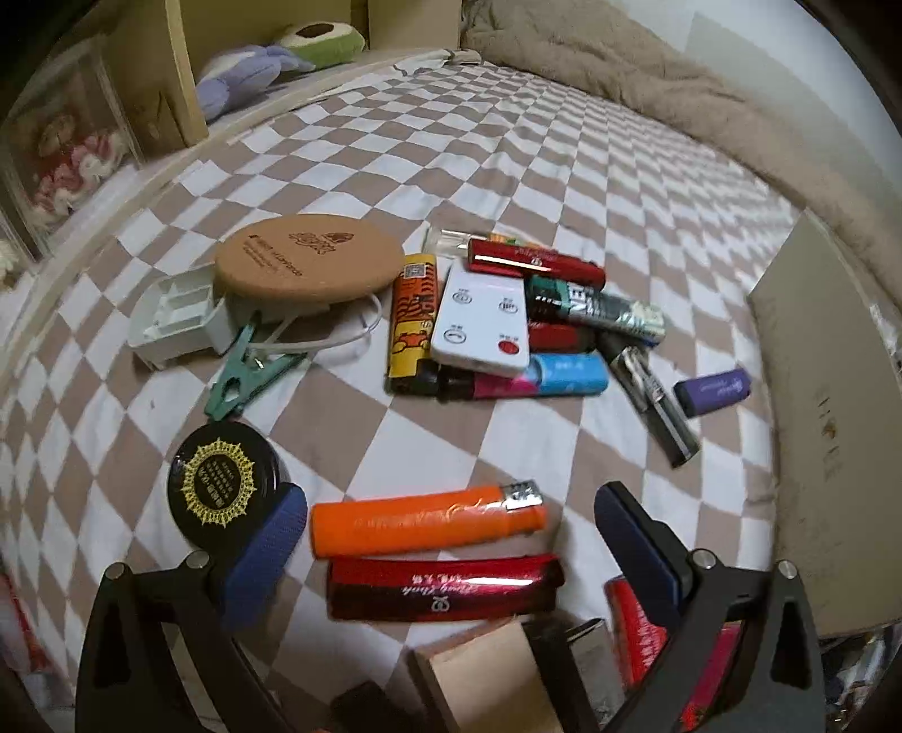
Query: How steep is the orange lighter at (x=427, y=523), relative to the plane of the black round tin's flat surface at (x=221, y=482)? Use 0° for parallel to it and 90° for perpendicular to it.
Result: 2 deg
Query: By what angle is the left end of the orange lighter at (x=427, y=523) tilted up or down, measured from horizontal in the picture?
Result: Down by 7 deg
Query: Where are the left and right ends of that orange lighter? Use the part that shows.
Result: (x=310, y=531) and (x=544, y=504)
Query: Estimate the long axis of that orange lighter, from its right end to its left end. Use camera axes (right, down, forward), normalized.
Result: (-0.98, 0.07, -0.17)
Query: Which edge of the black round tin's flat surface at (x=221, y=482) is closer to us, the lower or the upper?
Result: Lower
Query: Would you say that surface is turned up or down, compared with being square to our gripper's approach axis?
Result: Up
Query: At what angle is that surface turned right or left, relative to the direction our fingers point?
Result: Right by 10 deg
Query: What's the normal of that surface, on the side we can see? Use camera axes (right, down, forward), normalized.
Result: (0.14, -0.53, -0.84)
